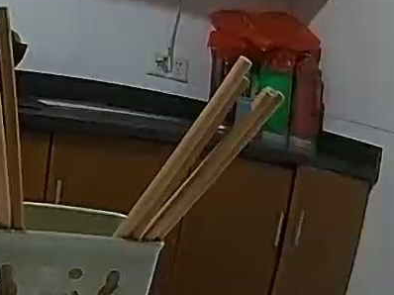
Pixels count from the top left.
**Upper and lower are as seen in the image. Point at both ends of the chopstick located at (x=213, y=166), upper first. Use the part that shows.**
(x=277, y=90) and (x=147, y=241)

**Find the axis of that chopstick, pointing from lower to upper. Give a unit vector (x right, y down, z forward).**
[0.64, -0.73, -0.22]

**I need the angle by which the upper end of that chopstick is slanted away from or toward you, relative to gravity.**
10 degrees toward me

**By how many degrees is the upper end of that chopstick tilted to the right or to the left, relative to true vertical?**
30 degrees to the right

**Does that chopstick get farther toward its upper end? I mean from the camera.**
No

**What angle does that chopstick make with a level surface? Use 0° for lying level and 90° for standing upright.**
59 degrees

